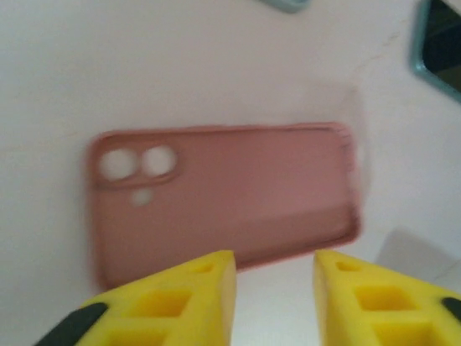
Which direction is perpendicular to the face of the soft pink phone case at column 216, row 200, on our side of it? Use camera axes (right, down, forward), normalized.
(0.35, -0.05, -0.94)

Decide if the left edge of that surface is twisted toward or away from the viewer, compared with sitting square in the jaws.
Toward

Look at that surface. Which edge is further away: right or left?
Right

